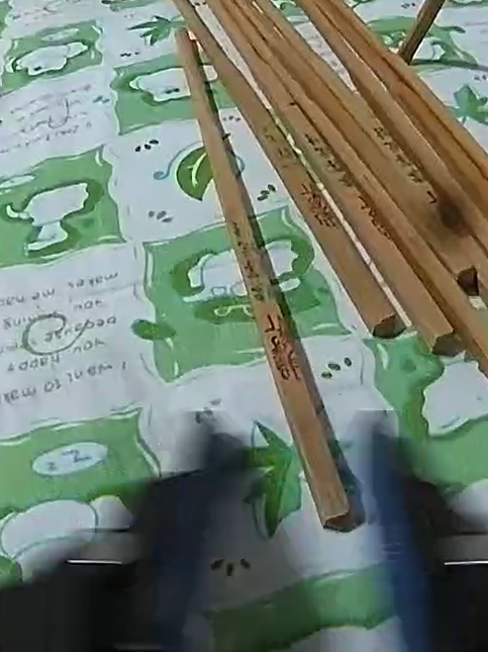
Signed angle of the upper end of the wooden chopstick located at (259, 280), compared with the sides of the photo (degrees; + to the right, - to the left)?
-18

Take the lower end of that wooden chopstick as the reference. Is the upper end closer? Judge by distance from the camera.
no

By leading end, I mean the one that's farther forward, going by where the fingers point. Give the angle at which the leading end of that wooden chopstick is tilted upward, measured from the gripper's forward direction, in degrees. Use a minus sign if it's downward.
35

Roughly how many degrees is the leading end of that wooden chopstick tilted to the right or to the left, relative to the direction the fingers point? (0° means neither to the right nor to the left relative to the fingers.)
19° left

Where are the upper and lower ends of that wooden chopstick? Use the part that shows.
(180, 30) and (341, 529)

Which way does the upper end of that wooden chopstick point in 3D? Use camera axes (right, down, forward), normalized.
(-0.23, -0.79, 0.57)

